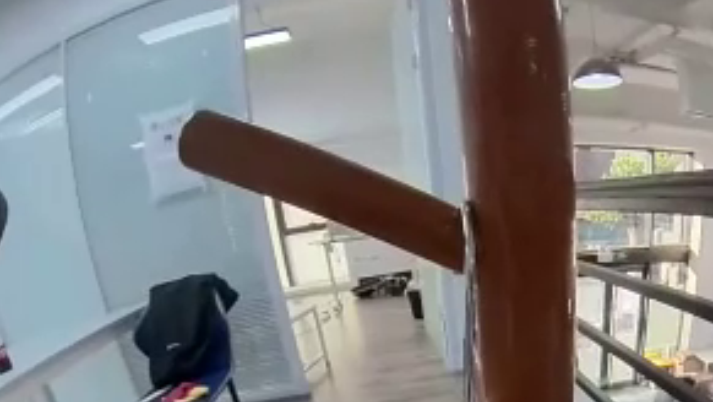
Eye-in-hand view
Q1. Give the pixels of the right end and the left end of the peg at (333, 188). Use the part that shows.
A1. (470, 246) and (178, 135)

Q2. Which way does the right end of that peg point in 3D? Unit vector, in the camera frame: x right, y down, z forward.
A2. (0.93, 0.36, -0.07)

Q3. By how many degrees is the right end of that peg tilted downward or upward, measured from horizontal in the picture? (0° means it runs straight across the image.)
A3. 21 degrees down.

